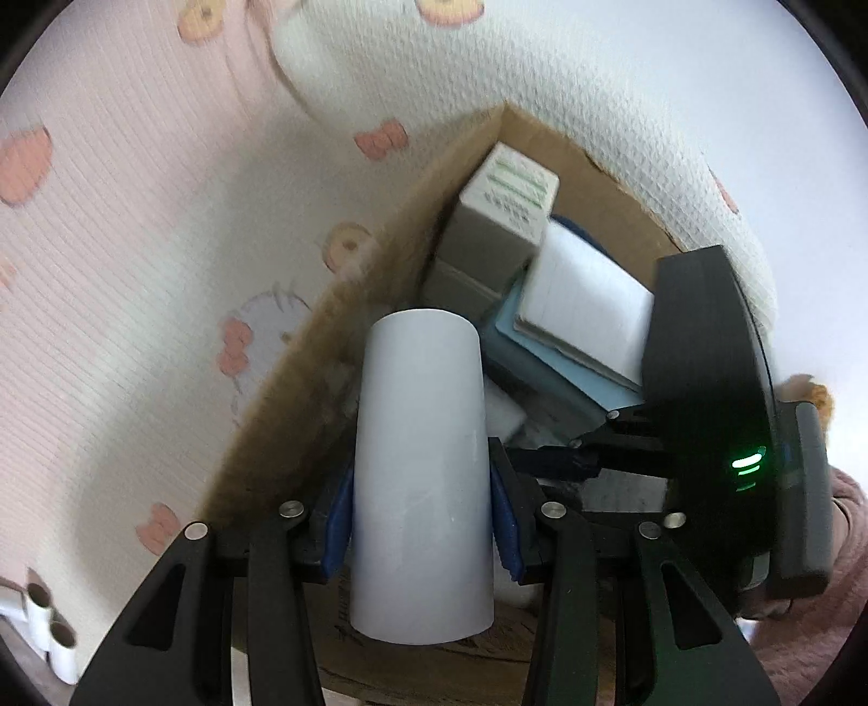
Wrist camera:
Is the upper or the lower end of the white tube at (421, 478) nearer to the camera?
lower
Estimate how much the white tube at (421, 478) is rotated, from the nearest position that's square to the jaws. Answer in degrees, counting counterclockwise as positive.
1
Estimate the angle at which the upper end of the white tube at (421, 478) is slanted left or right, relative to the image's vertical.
left by 1 degree
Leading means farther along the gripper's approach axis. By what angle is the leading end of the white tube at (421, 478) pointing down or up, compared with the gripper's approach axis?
up by 49 degrees
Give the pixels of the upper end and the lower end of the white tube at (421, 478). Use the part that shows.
(420, 309) and (425, 644)
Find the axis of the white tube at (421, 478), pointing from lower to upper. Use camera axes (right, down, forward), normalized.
[-0.03, -0.88, 0.47]
